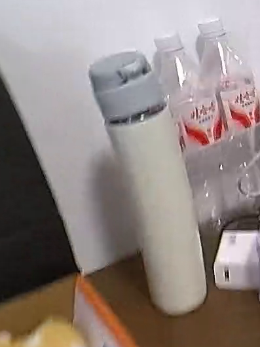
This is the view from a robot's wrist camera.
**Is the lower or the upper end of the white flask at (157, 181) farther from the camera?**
the lower end

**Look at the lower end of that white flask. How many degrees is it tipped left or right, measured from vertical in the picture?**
right by 15 degrees

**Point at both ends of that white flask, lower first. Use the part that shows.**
(183, 313) and (114, 54)

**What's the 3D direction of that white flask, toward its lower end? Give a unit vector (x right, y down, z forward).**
[0.27, 0.90, 0.35]

